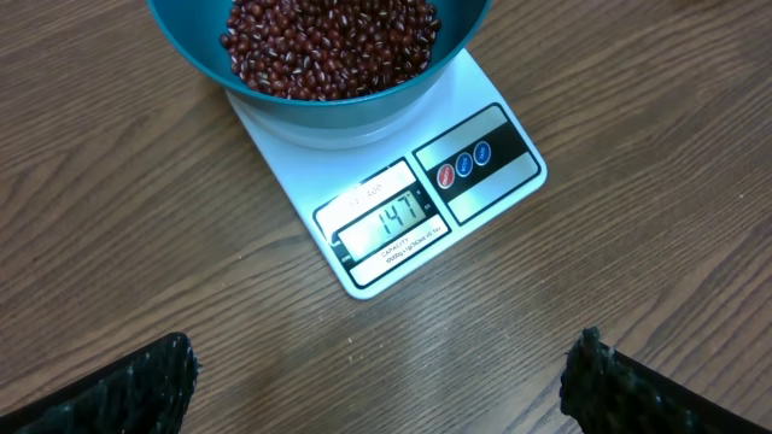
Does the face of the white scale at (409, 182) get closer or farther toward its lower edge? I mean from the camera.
closer
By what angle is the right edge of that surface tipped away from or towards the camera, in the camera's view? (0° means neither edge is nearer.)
away by 7°
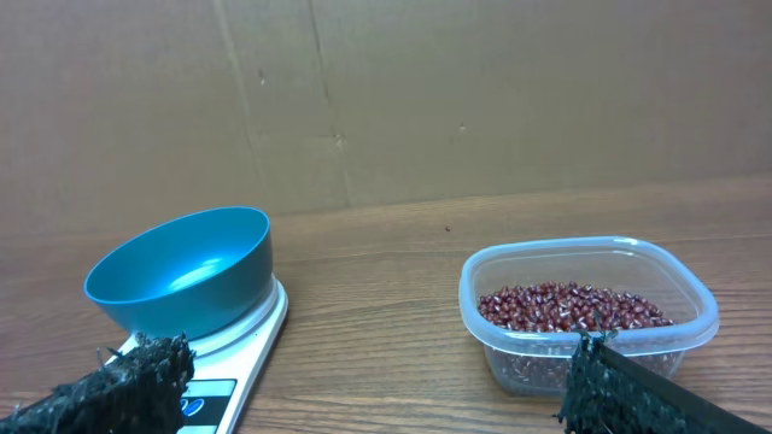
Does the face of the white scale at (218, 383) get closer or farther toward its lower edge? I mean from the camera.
closer
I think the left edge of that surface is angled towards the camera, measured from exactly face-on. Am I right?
no
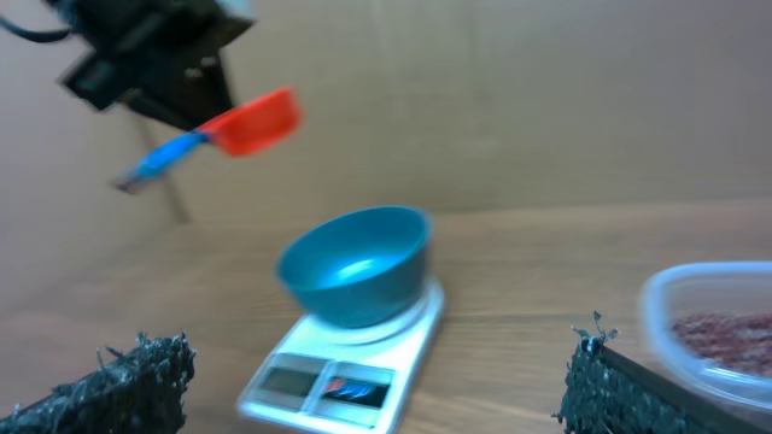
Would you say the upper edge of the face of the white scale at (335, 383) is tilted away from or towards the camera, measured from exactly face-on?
away
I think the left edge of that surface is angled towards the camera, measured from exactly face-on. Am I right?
no
